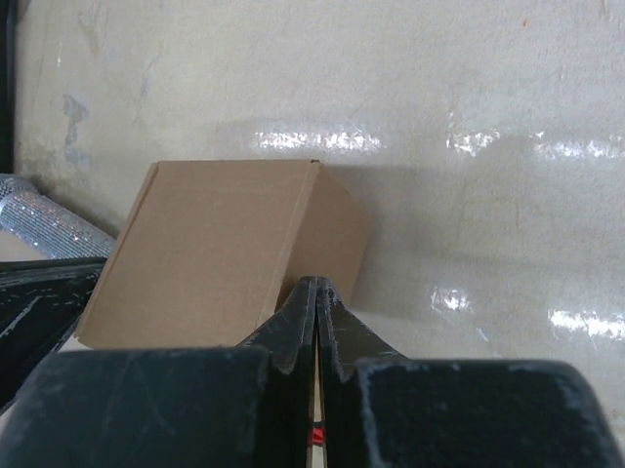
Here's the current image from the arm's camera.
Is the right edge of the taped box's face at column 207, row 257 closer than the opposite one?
Yep.

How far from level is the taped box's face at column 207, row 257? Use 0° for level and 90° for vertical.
33 deg.

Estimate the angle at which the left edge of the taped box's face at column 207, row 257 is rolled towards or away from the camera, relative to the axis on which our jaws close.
Away by 25 deg.

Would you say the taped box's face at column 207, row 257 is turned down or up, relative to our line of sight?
Up.

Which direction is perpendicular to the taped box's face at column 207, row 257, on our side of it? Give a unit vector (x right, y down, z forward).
x=-0.45, y=-0.38, z=-0.81

